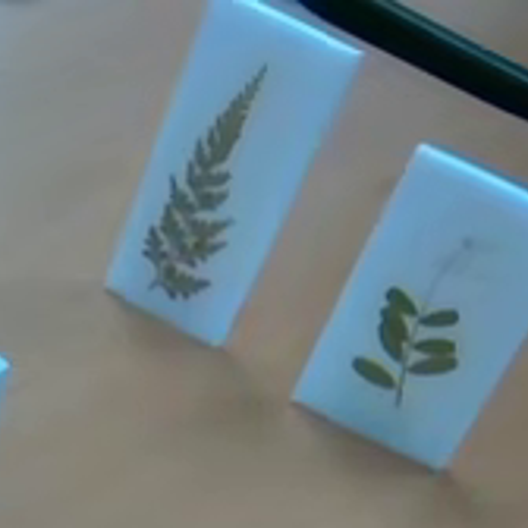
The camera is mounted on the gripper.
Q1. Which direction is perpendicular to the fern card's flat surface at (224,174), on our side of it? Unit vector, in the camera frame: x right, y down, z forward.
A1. (-0.29, 0.35, -0.89)

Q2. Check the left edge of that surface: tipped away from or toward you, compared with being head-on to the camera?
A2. Away.

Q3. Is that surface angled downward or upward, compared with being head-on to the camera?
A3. Down.

